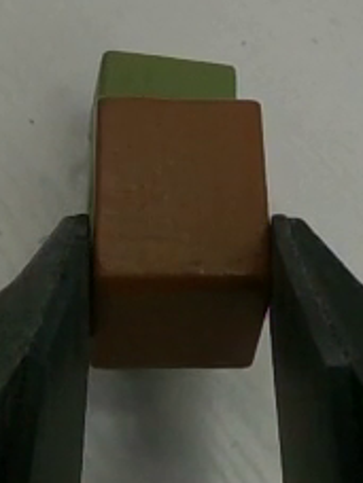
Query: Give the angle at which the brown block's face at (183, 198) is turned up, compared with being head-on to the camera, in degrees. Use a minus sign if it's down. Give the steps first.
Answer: Normal (right, down, forward): x=0.14, y=-0.43, z=-0.89
Result: 29
